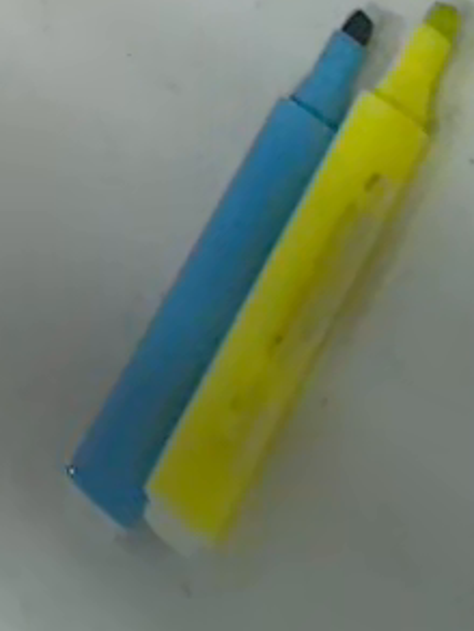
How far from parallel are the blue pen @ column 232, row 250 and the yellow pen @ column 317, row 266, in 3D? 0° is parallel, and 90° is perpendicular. 1 deg
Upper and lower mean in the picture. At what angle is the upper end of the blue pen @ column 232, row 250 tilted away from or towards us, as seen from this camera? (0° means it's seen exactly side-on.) Away by 2 deg
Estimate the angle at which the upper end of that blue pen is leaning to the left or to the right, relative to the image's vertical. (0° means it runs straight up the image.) Right by 30 deg
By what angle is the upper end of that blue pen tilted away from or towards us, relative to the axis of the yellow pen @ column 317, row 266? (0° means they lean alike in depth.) 0 deg
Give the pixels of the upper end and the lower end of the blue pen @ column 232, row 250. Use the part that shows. column 368, row 15 and column 87, row 499
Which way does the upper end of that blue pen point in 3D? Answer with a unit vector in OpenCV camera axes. (0.58, -0.81, 0.01)
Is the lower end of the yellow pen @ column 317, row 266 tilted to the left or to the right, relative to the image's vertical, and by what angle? Left by 28 deg
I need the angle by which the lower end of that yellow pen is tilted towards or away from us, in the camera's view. Towards by 3 deg
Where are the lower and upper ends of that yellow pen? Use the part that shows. column 169, row 542 and column 457, row 6
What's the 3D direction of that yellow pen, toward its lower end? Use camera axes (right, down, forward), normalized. (-0.56, 0.83, -0.01)
